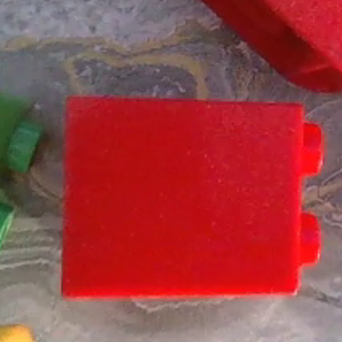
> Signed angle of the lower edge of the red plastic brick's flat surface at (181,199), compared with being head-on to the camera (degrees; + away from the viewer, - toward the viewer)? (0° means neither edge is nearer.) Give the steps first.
Normal (right, down, forward): x=0.09, y=0.07, z=-0.99
Result: 7
